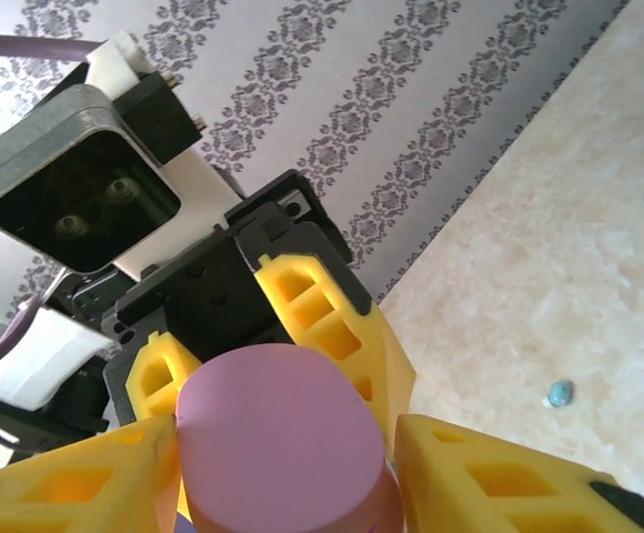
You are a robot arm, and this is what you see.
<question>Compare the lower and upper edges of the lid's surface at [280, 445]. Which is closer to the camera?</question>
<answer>lower</answer>
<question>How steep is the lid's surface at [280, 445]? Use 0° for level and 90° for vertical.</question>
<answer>52 degrees</answer>
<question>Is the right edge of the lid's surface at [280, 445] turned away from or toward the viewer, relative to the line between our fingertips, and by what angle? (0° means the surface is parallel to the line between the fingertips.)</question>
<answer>toward by 2 degrees</answer>
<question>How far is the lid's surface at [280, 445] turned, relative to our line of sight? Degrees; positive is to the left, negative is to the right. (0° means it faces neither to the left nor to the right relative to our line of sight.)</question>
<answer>4</answer>
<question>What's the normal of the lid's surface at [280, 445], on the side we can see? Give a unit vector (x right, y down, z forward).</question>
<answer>x=0.00, y=-0.82, z=-0.57</answer>
